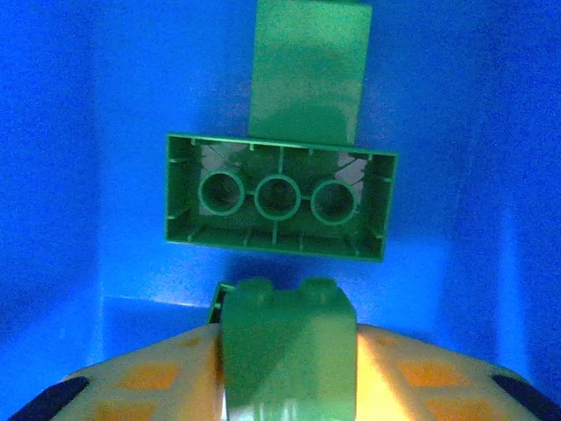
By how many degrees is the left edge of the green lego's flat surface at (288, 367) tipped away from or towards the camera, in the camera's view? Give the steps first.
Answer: Normal (right, down, forward): [0.02, 0.12, -0.99]
Result: Towards the camera by 3°
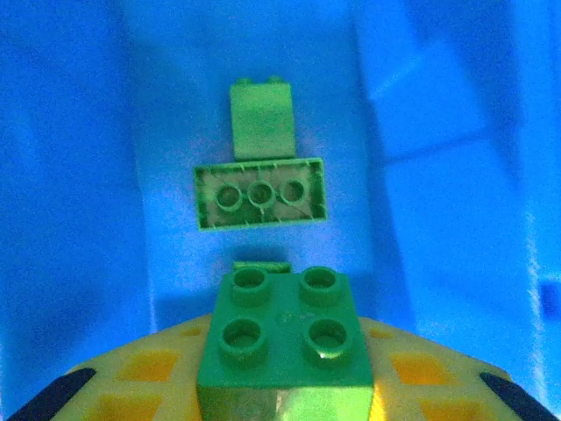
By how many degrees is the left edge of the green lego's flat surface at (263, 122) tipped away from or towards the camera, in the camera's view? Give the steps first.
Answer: Normal (right, down, forward): [0.10, -0.02, -0.99]
Result: Towards the camera by 3°
